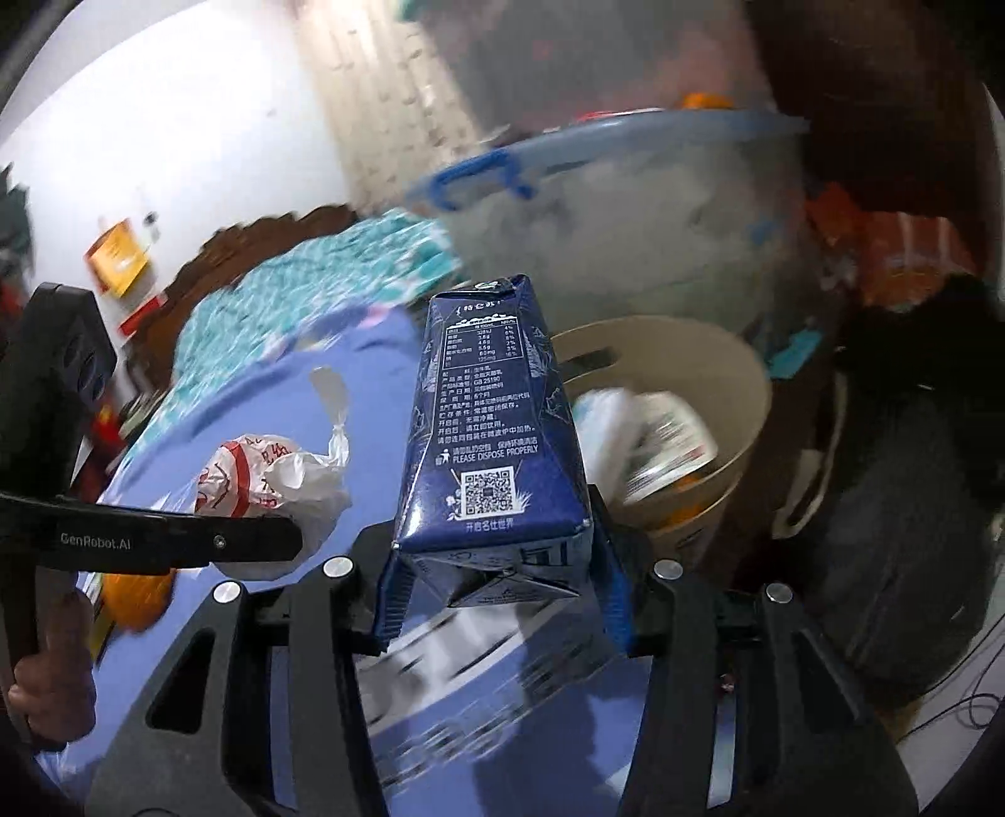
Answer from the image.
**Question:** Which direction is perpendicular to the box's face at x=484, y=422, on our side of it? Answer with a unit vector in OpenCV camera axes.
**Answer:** [-0.12, -0.70, -0.70]

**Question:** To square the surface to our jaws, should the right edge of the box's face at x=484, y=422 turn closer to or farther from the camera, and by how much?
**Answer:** Turn it farther from the camera by 7 degrees.

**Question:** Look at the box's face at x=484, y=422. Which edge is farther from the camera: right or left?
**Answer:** Left.

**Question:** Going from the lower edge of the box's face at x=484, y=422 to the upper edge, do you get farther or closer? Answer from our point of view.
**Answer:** Farther.

